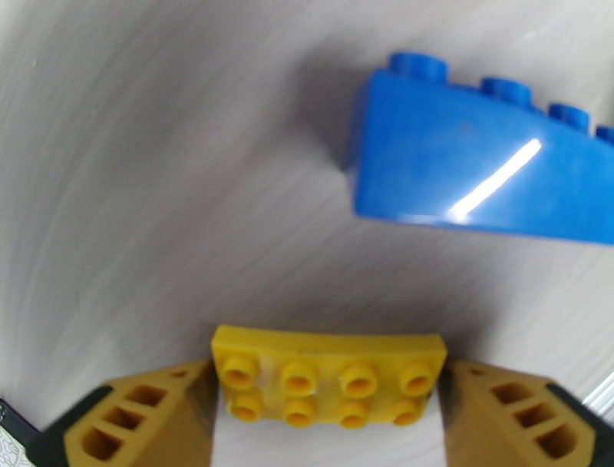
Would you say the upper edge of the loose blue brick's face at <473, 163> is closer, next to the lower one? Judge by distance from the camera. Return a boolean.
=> true
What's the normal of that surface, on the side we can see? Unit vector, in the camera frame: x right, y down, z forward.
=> (-0.07, 0.36, -0.93)
